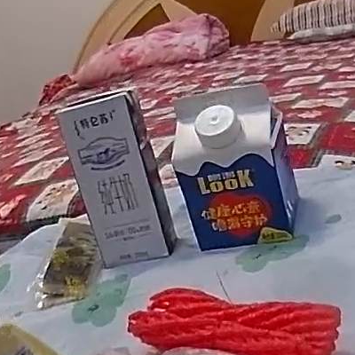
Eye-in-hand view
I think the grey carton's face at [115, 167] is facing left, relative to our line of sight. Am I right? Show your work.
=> Normal (right, down, forward): (-0.16, 0.30, -0.94)
Result: yes
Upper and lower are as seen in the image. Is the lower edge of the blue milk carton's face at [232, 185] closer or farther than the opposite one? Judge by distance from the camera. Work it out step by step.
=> Normal (right, down, forward): (-0.24, 0.40, -0.88)
Result: farther
